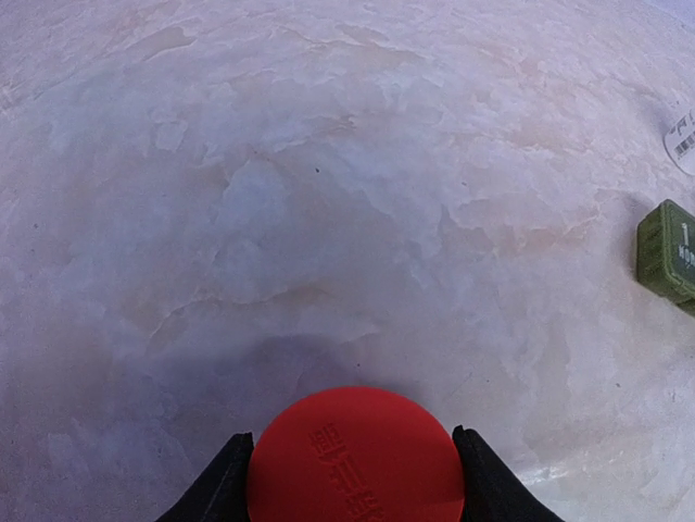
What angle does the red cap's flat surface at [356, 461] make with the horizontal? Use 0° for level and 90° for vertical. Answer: 8 degrees.
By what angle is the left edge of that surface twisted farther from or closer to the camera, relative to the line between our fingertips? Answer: Farther by 1 degree.
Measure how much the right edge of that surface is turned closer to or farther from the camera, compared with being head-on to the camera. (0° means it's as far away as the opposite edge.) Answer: Closer by 1 degree.
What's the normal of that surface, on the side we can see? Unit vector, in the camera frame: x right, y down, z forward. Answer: [-0.04, -0.46, -0.89]
